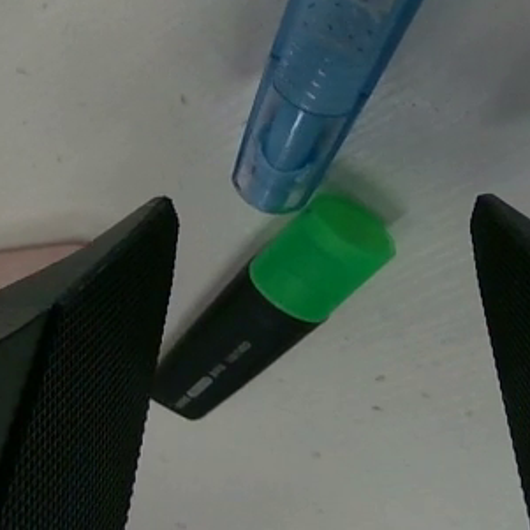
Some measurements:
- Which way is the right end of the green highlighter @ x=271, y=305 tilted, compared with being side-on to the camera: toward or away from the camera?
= Toward
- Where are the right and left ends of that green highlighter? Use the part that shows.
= x=370, y=209 and x=164, y=410
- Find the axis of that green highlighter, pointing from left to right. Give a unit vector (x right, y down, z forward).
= x=0.51, y=-0.52, z=-0.68
